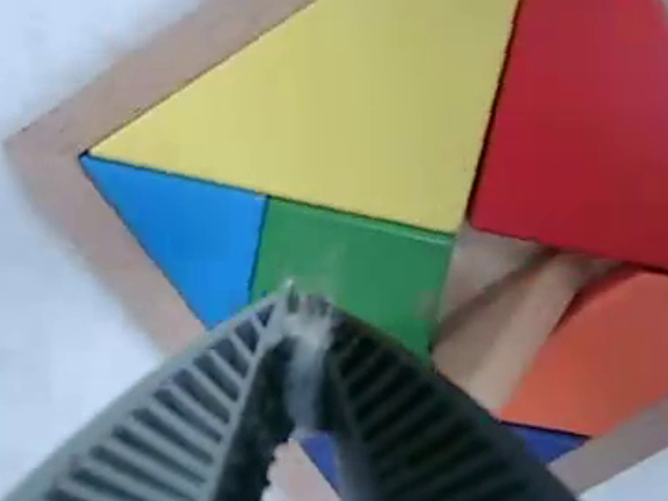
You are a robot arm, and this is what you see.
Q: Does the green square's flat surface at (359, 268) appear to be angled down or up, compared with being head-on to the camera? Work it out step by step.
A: Normal (right, down, forward): [-0.03, 0.33, -0.94]
Result: down
